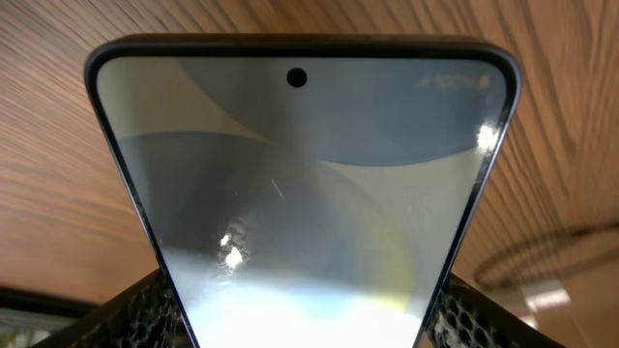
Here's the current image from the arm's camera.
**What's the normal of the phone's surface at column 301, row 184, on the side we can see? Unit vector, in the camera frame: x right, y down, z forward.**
[-0.02, 0.55, -0.83]

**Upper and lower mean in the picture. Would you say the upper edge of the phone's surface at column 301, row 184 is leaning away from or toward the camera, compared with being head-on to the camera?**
toward

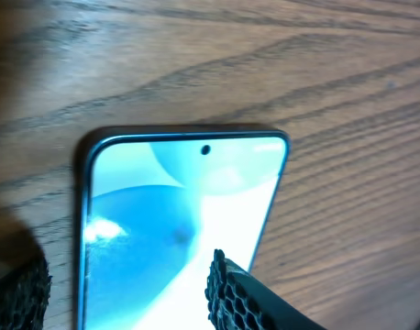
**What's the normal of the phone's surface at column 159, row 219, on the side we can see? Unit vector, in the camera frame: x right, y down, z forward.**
[0.55, 0.39, -0.74]

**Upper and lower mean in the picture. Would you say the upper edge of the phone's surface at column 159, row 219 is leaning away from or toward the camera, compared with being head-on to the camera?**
toward

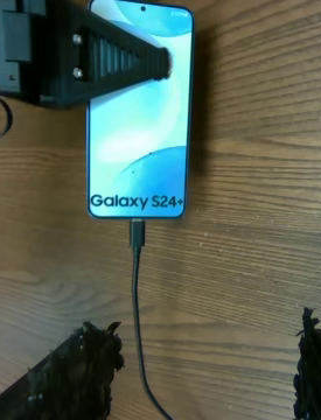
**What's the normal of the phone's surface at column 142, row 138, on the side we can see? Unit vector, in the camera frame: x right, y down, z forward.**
[0.08, 0.19, -0.98]

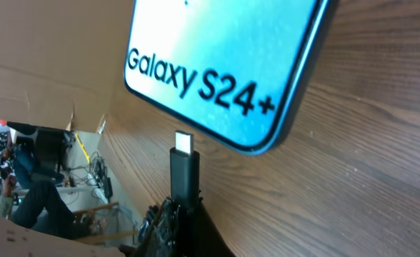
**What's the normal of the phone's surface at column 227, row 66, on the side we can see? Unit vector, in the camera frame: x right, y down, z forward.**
[-0.63, 0.01, -0.78]

